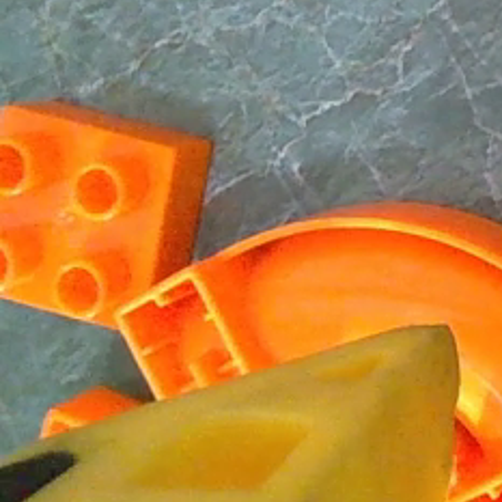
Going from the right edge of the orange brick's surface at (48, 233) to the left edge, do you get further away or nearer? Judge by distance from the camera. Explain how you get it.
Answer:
Normal (right, down, forward): [-0.51, 0.21, -0.83]
Result: Further away
